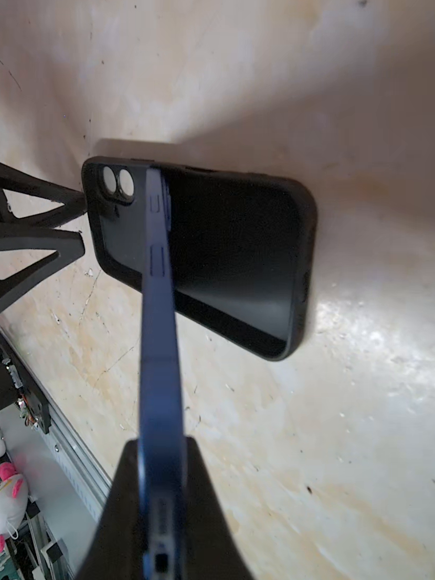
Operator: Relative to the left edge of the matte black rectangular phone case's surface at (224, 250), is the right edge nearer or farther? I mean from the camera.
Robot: nearer
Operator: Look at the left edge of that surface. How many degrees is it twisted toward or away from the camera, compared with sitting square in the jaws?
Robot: 48 deg away
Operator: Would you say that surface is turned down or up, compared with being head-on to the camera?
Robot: down
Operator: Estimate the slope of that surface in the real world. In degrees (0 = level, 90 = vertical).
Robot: 2 deg
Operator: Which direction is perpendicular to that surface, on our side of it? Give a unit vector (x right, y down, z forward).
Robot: x=-0.64, y=0.38, z=-0.67
